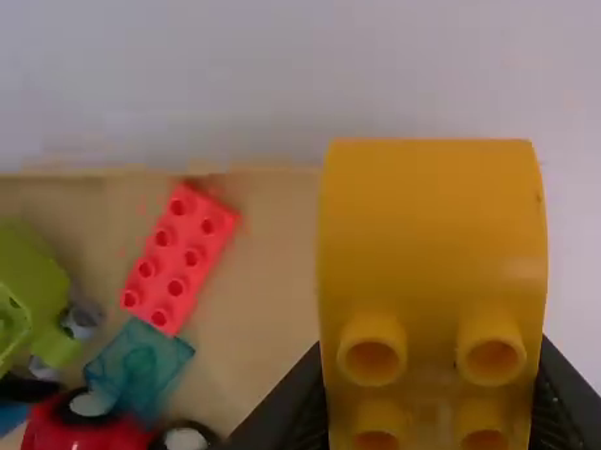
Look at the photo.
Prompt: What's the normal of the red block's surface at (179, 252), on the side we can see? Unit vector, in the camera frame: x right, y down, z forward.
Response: [-0.47, 0.09, -0.88]

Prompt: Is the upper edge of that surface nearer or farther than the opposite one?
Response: nearer

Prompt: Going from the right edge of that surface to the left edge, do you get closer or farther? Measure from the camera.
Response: farther

